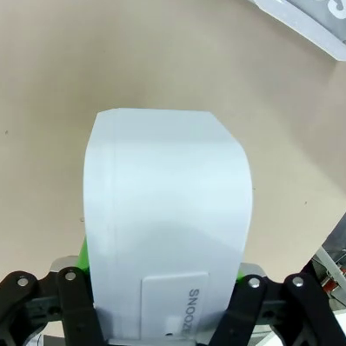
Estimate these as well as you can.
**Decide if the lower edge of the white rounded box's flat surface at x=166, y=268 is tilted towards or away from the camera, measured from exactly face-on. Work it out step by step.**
Normal (right, down, forward): [0.18, 0.35, -0.92]
Result: Away.

